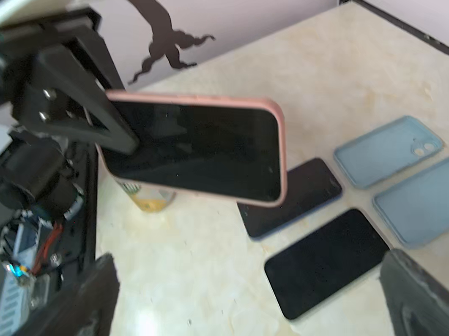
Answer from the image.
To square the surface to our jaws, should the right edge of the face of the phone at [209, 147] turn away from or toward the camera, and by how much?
Turn it away from the camera by 18°.

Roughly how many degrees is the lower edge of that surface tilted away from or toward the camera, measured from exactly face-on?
Away by 37°.

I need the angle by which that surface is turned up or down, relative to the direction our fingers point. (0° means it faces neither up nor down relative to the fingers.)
Down by 1°.

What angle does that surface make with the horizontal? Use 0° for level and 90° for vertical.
72°.

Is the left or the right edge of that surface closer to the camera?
Right.

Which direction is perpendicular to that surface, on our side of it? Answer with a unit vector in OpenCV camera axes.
[-0.37, 0.60, -0.71]

